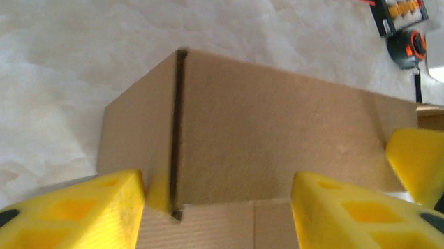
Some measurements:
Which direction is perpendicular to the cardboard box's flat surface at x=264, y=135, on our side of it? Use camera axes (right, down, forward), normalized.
(0.53, -0.13, -0.84)
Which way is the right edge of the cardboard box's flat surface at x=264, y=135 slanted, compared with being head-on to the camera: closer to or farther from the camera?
farther from the camera
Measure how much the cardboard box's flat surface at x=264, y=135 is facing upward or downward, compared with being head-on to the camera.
upward by 8 deg
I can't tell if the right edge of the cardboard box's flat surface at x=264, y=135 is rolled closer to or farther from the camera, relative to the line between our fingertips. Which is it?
farther from the camera
